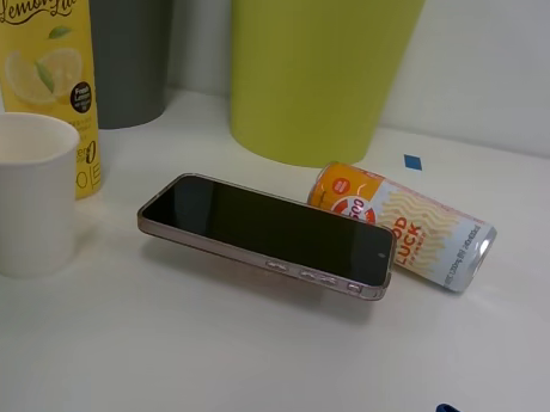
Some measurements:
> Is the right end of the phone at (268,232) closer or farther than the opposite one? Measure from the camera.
Closer
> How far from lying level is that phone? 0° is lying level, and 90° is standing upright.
0 degrees
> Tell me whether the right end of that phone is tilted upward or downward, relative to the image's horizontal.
Down
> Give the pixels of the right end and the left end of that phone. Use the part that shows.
(392,272) and (143,192)
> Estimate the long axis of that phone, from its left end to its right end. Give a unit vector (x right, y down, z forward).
(0.93, 0.29, -0.23)
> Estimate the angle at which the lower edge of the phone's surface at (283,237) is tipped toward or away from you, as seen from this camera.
58 degrees toward
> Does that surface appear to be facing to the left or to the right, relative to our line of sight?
Right
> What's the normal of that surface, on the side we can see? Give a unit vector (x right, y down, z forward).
(0.15, -0.87, -0.47)
